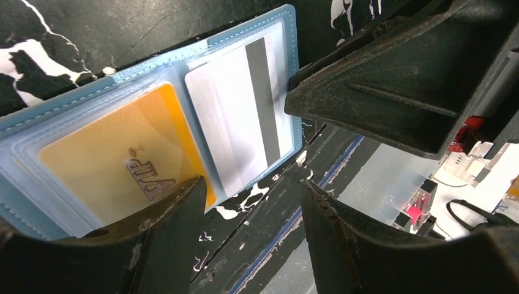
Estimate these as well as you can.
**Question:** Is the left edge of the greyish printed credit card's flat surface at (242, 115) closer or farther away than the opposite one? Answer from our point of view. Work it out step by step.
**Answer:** Normal (right, down, forward): (0.62, 0.44, -0.65)
Result: Closer

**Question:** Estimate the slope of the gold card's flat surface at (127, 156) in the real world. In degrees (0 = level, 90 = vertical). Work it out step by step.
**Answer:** Normal (right, down, forward): (0.63, 0.43, -0.65)
Up: (0.63, 0.45, -0.63)
Result: 1°

